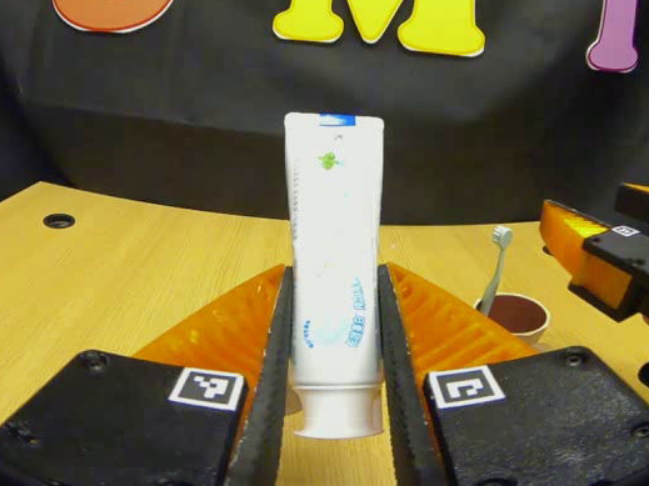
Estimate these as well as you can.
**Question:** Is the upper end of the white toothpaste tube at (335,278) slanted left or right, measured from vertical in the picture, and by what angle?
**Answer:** 1° left

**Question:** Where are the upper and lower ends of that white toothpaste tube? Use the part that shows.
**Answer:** (332,113) and (339,438)

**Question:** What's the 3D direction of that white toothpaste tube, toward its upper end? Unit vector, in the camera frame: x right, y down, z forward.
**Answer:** (-0.01, -1.00, 0.01)

